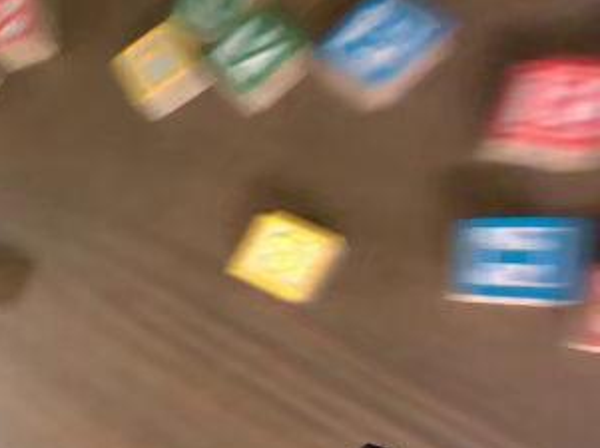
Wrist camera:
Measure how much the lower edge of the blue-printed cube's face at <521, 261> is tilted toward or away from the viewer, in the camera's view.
5 degrees toward
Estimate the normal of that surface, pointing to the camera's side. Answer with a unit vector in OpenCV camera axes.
[-0.15, -0.14, -0.98]
